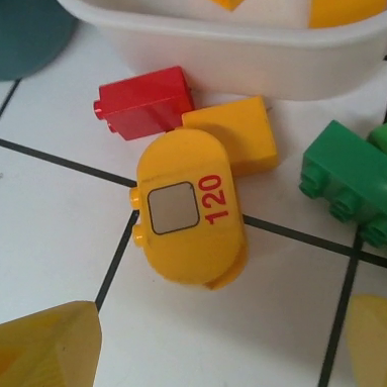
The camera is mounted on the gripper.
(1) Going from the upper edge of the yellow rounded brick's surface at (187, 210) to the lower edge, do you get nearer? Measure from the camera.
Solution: Yes.
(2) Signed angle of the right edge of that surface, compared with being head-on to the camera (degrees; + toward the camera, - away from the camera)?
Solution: 12
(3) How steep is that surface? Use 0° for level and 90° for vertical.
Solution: 1 deg.
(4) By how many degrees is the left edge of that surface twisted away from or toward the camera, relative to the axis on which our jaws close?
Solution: 7 deg away.
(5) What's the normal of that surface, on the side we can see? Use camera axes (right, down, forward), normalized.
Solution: (-0.19, -0.30, -0.93)
